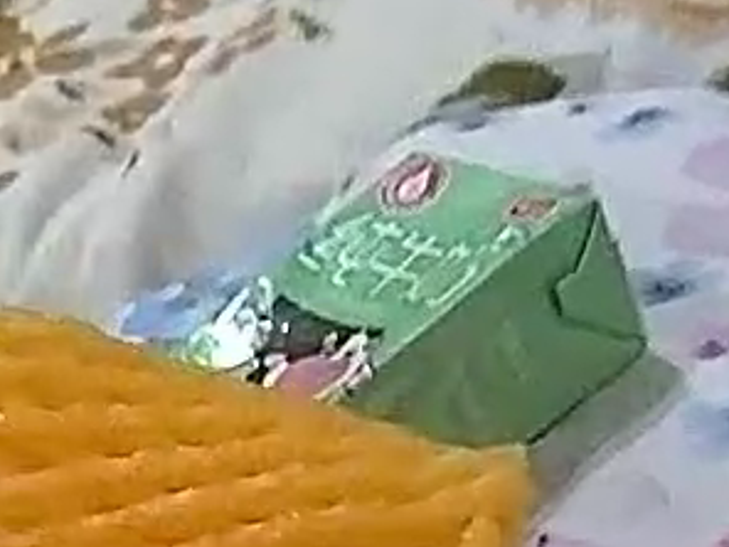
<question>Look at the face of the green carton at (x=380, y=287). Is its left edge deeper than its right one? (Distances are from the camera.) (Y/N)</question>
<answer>Y</answer>
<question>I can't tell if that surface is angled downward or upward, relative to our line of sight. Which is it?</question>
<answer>Up</answer>
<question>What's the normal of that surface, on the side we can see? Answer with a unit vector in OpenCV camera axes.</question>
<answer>[-0.41, -0.78, -0.48]</answer>
